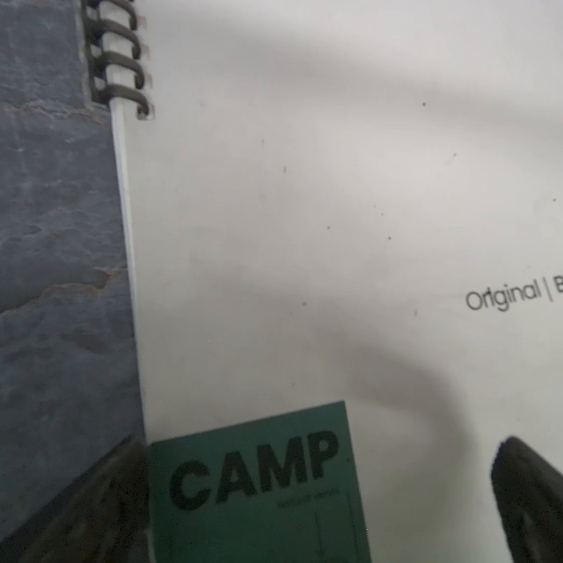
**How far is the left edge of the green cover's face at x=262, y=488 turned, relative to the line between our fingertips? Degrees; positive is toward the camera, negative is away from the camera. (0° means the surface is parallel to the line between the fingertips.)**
20

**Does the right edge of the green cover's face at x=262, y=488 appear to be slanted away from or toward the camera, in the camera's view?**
away

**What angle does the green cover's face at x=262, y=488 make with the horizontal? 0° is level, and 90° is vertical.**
2 degrees

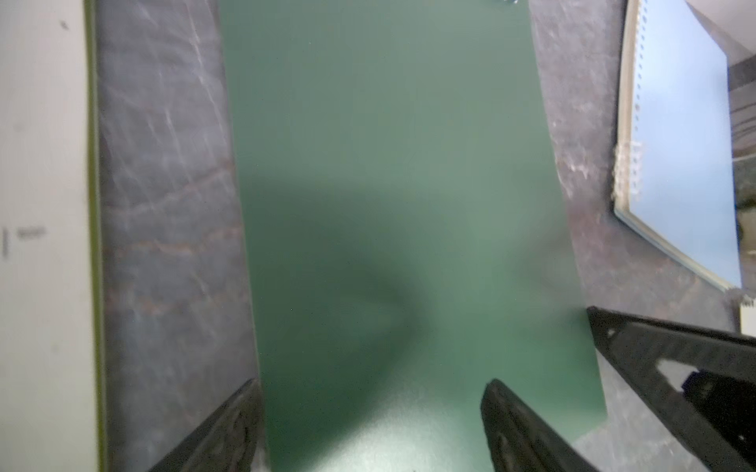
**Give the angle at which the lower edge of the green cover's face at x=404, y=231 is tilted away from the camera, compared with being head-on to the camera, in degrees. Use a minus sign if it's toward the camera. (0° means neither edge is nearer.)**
-10

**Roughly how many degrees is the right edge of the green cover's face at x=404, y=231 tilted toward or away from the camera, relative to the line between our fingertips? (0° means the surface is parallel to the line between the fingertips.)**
away by 22 degrees

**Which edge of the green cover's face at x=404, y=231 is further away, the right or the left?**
right

